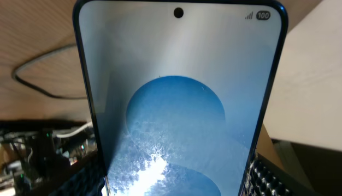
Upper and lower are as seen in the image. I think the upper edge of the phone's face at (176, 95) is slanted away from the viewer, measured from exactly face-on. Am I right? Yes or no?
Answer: no
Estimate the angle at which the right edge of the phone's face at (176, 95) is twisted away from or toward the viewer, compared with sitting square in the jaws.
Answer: toward by 2°
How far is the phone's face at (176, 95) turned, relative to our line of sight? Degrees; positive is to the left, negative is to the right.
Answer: 2
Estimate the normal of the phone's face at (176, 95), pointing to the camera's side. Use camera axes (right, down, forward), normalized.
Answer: [-0.06, 0.36, -0.93]
